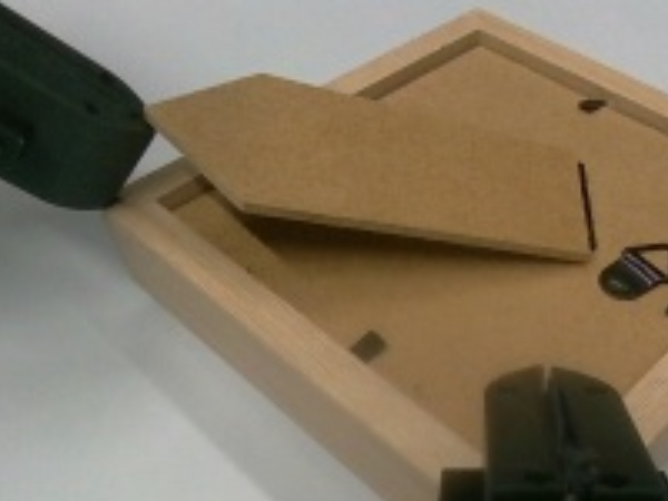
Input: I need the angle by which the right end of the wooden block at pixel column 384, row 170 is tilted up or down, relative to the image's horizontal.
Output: 12° down
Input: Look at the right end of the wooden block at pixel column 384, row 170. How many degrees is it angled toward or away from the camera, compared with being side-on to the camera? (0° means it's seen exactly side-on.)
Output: 7° away from the camera
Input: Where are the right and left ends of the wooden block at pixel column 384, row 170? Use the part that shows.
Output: column 599, row 214 and column 147, row 122
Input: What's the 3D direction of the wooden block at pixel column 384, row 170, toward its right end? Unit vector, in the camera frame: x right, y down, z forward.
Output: x=0.99, y=0.15, z=0.07
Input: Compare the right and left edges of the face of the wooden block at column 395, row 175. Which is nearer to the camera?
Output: The left edge
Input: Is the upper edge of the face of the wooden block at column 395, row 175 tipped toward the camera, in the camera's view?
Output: No
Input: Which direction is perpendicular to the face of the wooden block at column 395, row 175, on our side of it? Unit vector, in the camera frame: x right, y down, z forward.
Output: x=0.16, y=-0.69, z=-0.70
